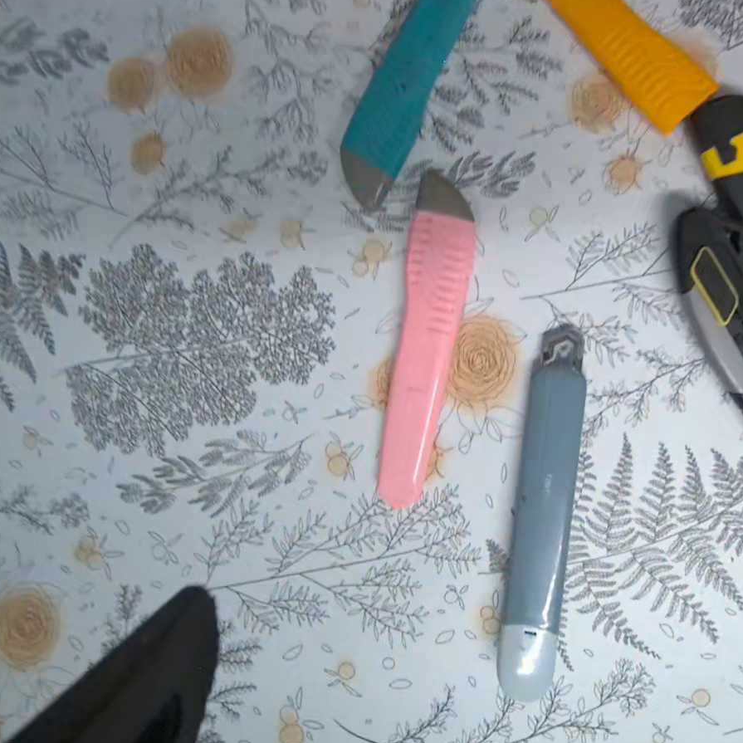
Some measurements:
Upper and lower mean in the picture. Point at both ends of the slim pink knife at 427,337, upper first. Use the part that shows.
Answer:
453,174 and 400,509
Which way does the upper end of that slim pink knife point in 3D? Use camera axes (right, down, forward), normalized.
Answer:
x=0.15, y=-0.98, z=-0.16
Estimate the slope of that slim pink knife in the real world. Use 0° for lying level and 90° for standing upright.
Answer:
2 deg
